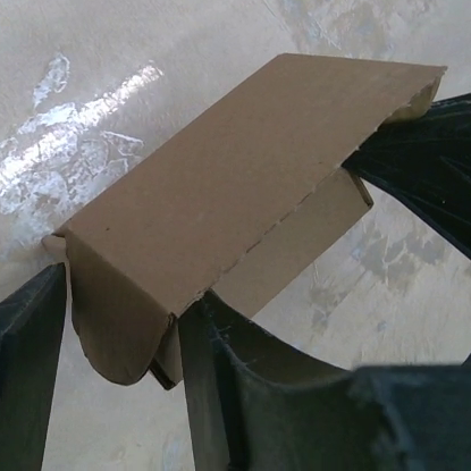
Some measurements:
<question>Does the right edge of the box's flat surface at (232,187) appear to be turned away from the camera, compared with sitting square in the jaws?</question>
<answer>No</answer>
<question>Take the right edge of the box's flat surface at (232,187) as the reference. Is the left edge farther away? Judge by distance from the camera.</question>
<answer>Yes</answer>
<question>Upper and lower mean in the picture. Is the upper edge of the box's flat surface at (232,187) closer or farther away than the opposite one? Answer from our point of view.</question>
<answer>Farther away</answer>
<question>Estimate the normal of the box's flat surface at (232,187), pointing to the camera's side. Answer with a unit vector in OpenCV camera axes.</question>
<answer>(-0.18, -0.64, -0.75)</answer>
